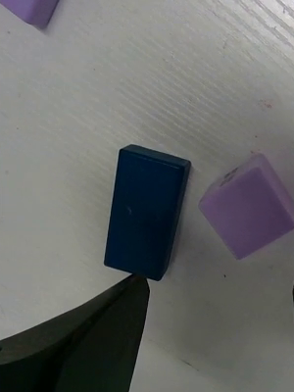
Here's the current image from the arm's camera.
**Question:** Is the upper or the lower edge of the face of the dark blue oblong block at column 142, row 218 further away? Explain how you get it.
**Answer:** Normal (right, down, forward): x=-0.33, y=0.29, z=-0.90
Result: Lower.

